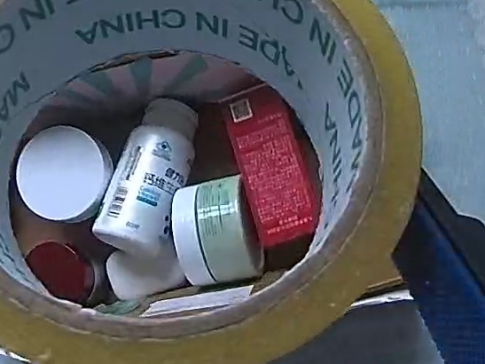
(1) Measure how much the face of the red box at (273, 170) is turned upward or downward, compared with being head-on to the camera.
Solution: Up by 7 deg
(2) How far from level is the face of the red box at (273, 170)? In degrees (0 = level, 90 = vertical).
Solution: 1 deg
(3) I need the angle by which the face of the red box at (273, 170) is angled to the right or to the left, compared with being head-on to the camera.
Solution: Left by 10 deg
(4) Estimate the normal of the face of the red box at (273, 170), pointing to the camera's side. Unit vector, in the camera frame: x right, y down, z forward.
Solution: x=-0.22, y=-0.09, z=-0.97
